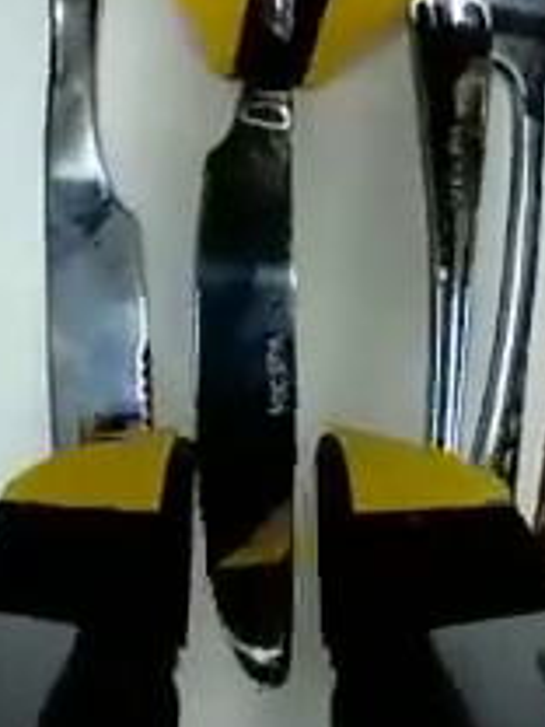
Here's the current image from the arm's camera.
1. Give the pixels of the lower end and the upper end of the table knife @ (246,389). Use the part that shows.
(250,683) and (244,89)
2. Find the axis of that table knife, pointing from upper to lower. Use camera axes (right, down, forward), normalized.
x=0.02, y=0.99, z=-0.13
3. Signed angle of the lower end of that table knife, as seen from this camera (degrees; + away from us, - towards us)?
-7
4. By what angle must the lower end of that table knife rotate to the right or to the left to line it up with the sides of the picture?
turn it to the left by 1°
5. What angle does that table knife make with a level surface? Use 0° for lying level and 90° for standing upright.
1°
